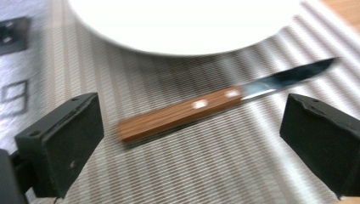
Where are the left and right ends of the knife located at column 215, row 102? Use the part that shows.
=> column 117, row 134 and column 336, row 61
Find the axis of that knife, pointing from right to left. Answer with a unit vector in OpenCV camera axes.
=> [-0.92, 0.29, -0.25]
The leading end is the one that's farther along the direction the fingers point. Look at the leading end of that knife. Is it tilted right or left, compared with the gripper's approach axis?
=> Right.
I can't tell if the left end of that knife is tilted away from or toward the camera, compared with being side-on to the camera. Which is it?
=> Toward.
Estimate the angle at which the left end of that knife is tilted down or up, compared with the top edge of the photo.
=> 18° down.
